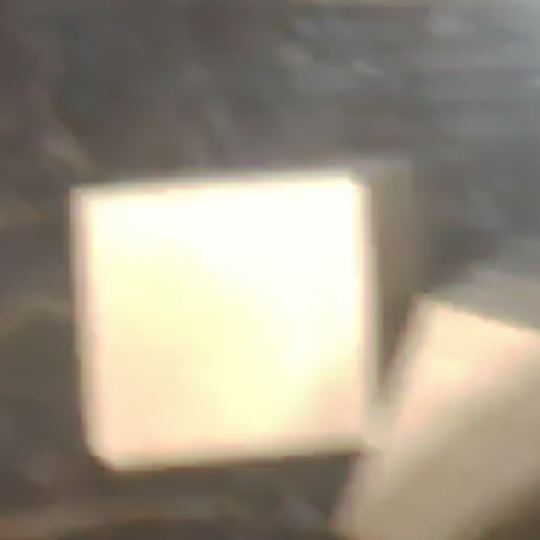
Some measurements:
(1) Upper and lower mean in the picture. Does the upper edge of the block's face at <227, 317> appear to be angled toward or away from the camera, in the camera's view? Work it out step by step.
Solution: Normal (right, down, forward): [-0.30, 0.14, -0.94]
Result: toward
